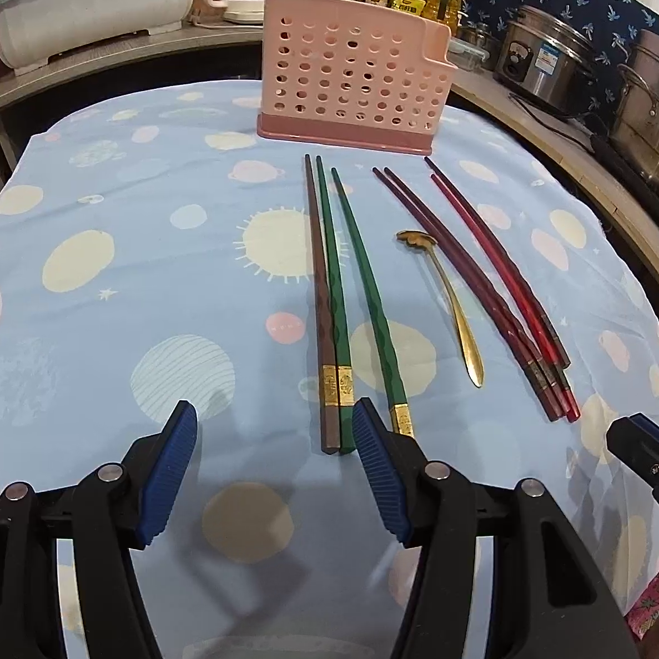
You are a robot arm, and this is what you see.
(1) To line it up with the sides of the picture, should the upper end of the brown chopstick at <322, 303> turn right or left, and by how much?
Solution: Turn it 5 degrees right.
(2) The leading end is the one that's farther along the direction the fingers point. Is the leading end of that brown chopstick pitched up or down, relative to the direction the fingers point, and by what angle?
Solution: 39 degrees up.
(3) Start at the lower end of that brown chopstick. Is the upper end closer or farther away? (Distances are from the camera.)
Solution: Farther away.
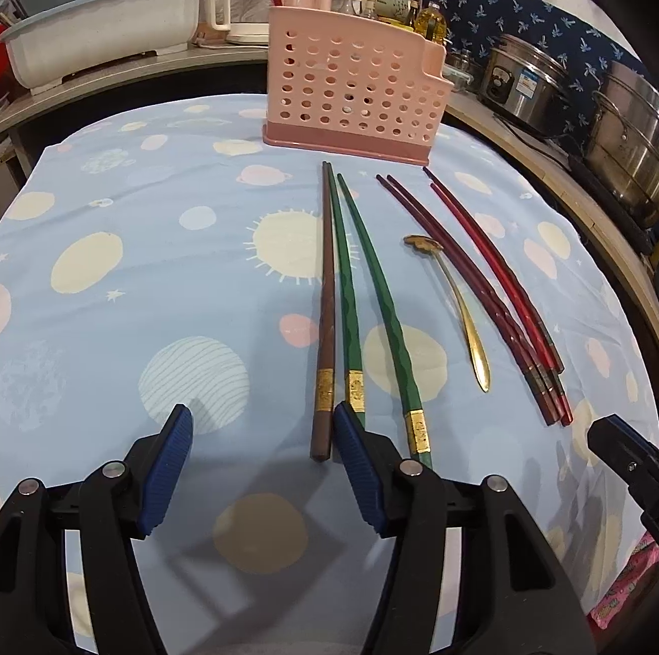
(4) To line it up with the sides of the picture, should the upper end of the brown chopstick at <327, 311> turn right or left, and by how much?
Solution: Turn it 1 degree left.
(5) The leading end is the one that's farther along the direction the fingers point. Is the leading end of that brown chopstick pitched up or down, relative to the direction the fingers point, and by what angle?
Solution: 41 degrees up.
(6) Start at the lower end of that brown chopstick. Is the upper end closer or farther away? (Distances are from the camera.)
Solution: Farther away.
